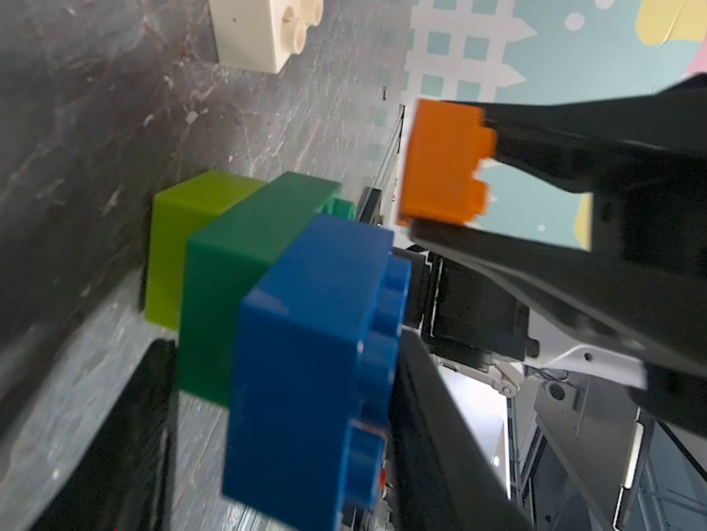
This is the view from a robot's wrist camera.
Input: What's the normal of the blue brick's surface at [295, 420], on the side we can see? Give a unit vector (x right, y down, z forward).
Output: [-0.11, 0.38, -0.92]
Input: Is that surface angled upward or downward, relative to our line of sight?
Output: down
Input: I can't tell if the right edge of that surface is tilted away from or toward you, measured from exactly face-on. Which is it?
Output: toward
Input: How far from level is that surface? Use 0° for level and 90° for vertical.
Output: 84 deg
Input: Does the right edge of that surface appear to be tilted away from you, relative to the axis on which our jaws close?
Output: nope
